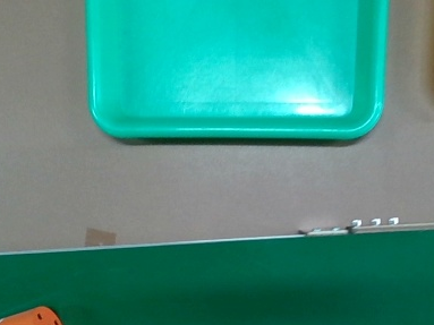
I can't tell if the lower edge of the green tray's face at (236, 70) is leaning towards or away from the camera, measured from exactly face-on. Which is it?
Towards the camera.
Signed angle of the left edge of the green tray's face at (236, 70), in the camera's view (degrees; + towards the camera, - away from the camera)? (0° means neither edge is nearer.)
-6
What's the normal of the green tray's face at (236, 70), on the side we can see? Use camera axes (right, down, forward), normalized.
x=-0.14, y=-0.11, z=-0.98
